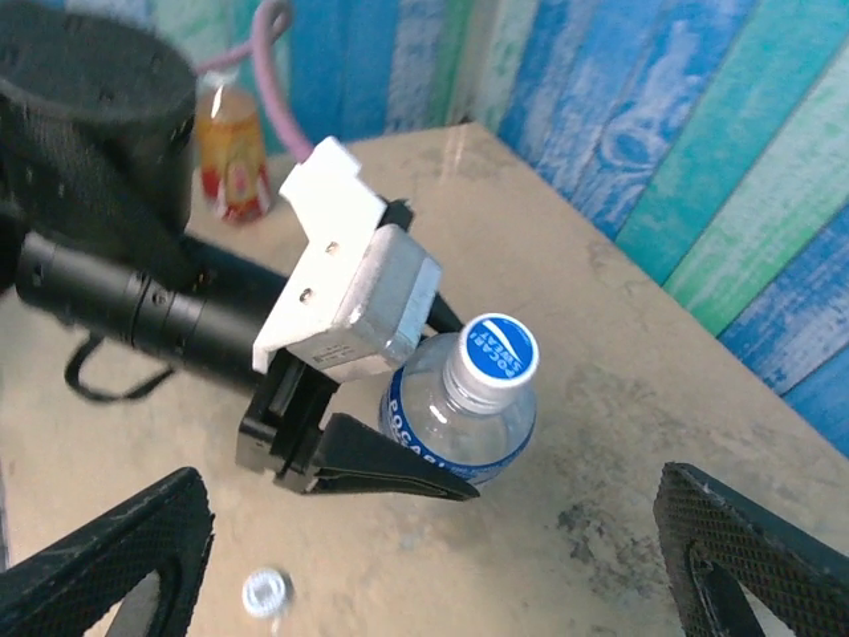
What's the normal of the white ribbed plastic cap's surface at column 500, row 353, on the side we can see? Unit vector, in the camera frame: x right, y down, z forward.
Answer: x=0.20, y=-0.41, z=-0.89
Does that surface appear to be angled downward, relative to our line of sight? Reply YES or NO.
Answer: NO
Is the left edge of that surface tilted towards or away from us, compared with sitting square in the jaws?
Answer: towards us
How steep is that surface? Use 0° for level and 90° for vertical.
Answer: 16 deg
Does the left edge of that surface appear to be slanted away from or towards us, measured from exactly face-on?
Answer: towards us
